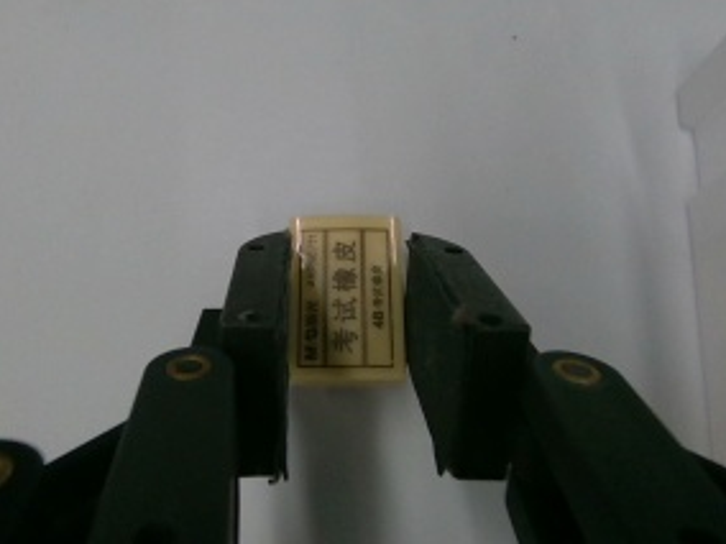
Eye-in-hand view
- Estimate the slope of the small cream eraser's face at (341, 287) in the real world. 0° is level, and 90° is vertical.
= 3°
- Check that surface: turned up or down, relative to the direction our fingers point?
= Up
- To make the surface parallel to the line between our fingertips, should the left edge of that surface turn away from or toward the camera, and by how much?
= Turn it toward the camera by 7°
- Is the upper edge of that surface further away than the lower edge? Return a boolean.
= True
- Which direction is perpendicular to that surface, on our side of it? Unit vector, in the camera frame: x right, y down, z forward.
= (0.01, -0.20, -0.98)
